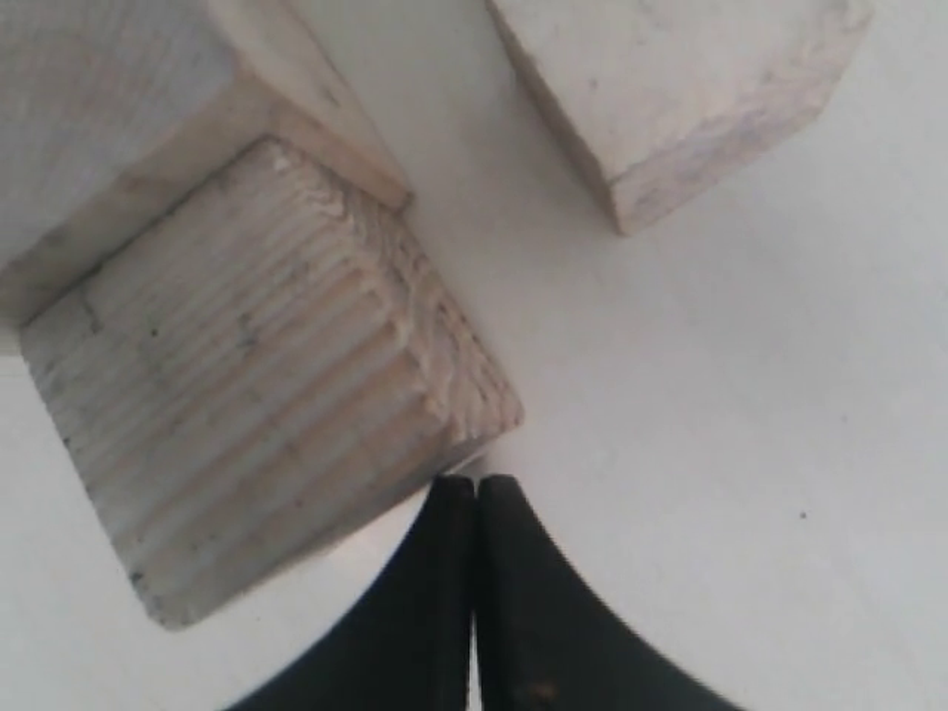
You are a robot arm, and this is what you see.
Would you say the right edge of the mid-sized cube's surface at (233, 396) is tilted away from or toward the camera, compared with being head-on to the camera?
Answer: toward
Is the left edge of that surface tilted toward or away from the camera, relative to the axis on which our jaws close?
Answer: away
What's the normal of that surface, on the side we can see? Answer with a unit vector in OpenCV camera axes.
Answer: x=-0.25, y=-0.02, z=-0.97
